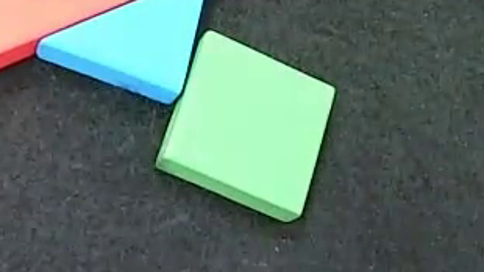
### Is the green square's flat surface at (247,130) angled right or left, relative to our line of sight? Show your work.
Normal (right, down, forward): (0.38, -0.35, -0.86)
Result: right

